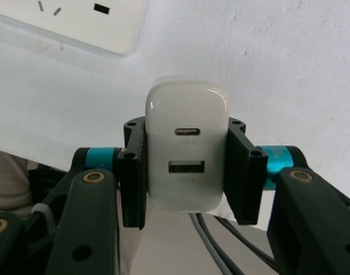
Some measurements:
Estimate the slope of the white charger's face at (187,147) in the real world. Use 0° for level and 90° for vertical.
1 deg
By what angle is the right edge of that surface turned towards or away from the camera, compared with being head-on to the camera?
Away from the camera by 6 deg
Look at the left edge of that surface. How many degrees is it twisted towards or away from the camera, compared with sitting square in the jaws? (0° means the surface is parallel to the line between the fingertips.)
Away from the camera by 1 deg
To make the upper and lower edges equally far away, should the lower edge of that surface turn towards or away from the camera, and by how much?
Turn it towards the camera by 17 deg
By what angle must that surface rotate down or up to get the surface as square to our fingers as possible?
Turn it down by 3 deg
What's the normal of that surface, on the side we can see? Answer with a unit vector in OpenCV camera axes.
[0.06, 0.25, -0.97]
